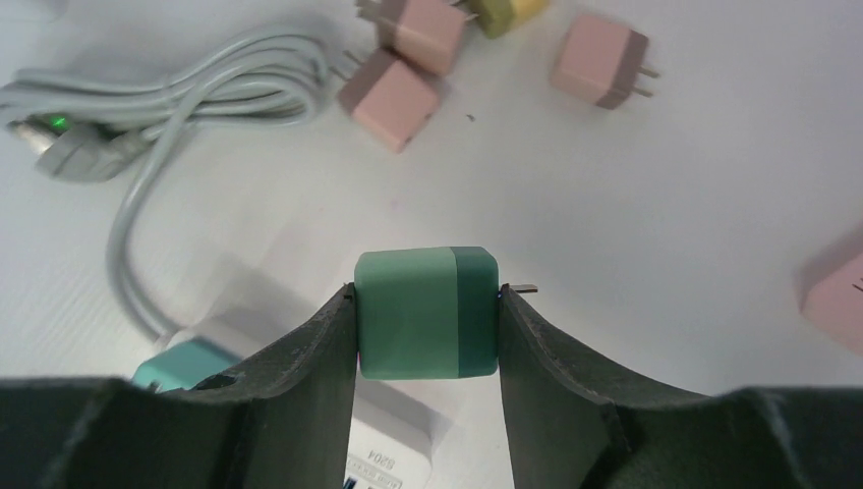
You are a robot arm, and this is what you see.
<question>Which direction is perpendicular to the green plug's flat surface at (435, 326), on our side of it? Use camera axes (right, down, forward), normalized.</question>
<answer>(0.05, 0.17, -0.98)</answer>
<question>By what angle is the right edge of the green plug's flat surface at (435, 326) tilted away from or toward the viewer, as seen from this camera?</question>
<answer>3 deg away.</answer>
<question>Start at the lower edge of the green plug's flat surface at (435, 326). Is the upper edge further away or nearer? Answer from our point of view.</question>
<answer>Nearer.</answer>
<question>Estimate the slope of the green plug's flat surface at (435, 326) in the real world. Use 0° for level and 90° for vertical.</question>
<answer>11 deg.</answer>
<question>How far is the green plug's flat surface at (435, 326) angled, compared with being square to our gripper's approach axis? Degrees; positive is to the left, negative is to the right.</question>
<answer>-4</answer>
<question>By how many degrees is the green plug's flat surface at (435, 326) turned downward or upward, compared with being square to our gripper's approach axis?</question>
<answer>41 deg up.</answer>
